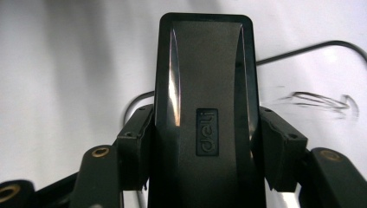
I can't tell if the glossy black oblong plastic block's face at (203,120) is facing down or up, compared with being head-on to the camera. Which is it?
Up.
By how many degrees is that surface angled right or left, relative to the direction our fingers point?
2 degrees left.
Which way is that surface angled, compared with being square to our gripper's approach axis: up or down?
Up.
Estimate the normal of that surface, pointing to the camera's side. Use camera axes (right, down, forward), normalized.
(-0.02, -0.23, -0.97)
